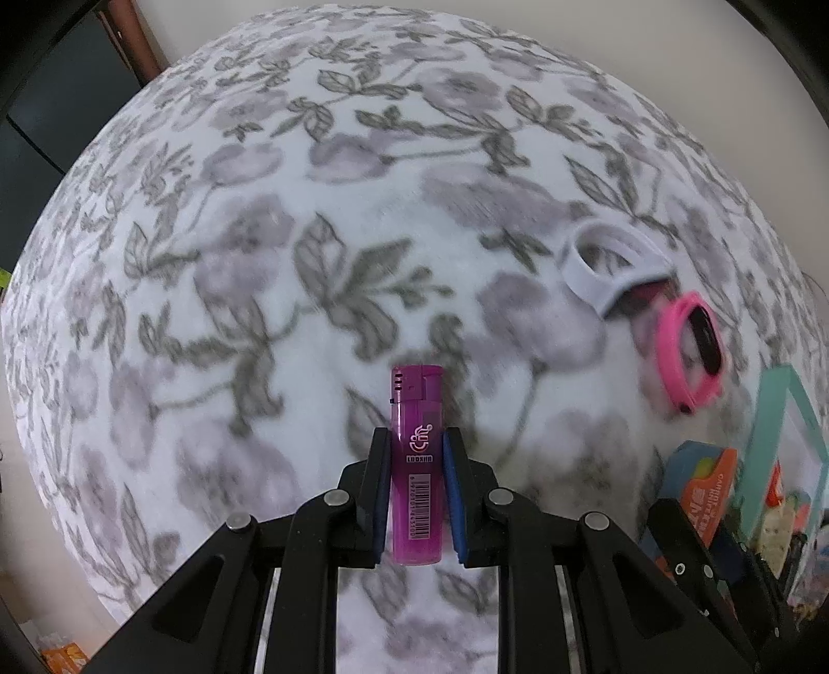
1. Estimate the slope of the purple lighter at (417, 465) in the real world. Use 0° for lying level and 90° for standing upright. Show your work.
Ends: lower (413, 564); upper (419, 365)
Axis, upper to lower (right, down, forward): (-0.03, 0.96, -0.27)
Up: (0.00, -0.25, -0.97)
Result: 1 degree
